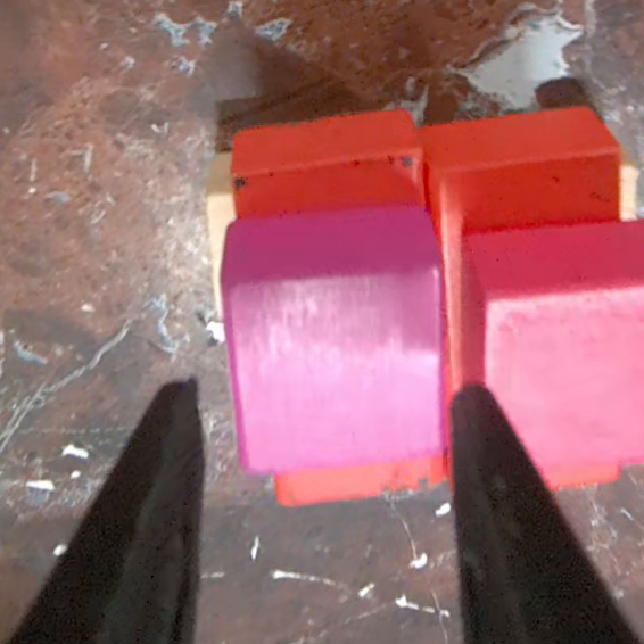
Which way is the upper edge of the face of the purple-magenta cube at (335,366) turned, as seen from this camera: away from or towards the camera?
Towards the camera

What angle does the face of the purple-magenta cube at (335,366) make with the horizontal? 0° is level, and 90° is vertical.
1°

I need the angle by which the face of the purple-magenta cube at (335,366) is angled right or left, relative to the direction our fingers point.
2° right

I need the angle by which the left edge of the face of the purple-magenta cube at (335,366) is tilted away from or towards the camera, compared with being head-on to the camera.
3° towards the camera

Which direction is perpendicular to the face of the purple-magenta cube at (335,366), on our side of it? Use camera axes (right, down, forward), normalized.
x=0.02, y=0.61, z=-0.79

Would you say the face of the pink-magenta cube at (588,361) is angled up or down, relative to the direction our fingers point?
Up

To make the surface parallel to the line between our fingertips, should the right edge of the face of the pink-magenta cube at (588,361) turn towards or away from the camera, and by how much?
Turn it 2° towards the camera

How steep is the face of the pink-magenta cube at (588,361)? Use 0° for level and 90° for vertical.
1°

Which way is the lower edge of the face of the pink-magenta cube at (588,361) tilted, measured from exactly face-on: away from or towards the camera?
Away from the camera

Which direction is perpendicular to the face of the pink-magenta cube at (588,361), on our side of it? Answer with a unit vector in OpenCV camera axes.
x=0.03, y=0.61, z=-0.79

